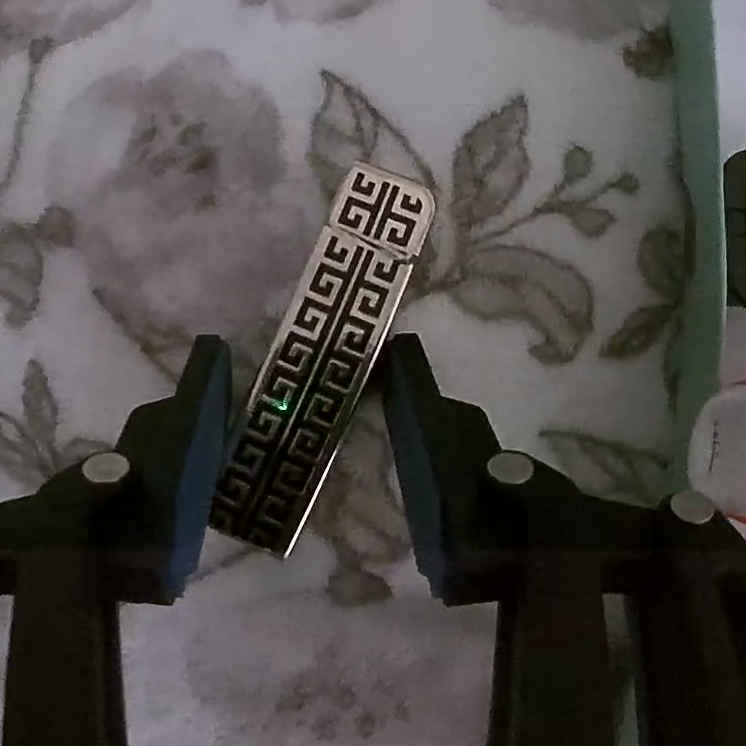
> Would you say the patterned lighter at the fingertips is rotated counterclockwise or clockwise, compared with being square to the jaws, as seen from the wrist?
CW.
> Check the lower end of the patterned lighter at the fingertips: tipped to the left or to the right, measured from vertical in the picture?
Left.
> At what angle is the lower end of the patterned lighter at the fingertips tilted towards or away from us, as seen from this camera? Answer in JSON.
{"direction": "towards", "degrees": 2}
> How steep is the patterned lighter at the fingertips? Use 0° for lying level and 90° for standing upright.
0°.
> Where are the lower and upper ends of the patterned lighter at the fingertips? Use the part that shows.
column 240, row 539 and column 397, row 175
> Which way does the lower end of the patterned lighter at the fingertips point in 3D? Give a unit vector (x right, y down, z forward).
[-0.37, 0.93, -0.05]
